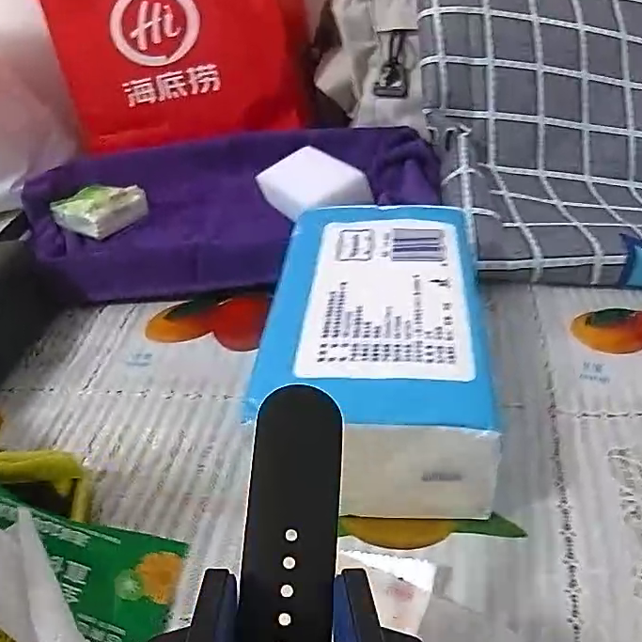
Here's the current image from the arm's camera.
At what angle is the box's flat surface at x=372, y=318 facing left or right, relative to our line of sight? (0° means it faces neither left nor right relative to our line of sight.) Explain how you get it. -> Normal (right, down, forward): (-0.11, -0.79, -0.60)
Result: 4° left
